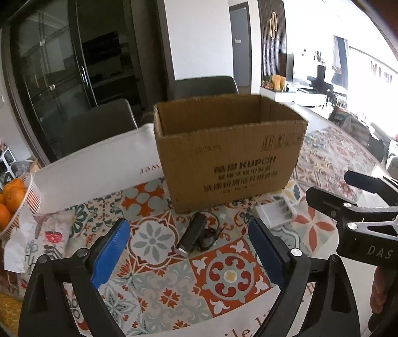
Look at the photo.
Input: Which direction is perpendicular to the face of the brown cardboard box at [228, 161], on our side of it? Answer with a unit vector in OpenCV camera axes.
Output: (0.22, 0.63, -0.74)
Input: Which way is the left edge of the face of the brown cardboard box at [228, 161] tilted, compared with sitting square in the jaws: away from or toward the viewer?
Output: Toward.
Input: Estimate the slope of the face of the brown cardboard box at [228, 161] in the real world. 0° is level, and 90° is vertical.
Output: 89 degrees.
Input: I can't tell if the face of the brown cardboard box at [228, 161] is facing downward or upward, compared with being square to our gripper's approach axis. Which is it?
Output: Down.
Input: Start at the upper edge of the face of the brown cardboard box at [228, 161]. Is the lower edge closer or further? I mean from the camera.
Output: Further.
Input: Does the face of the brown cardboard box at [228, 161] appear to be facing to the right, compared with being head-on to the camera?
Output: Yes.
